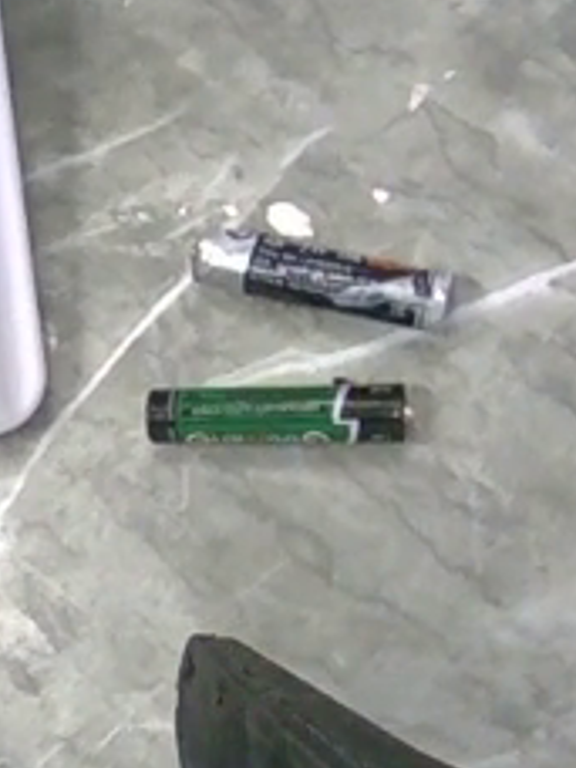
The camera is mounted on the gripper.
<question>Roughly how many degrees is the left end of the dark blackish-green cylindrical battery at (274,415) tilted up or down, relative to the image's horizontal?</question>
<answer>1 deg down</answer>
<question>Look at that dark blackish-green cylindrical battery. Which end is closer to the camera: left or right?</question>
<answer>right</answer>
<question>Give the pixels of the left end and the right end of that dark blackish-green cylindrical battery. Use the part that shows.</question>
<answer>(146,418) and (409,412)</answer>
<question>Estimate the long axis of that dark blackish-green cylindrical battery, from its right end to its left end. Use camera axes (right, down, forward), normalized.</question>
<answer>x=-0.99, y=0.02, z=0.17</answer>
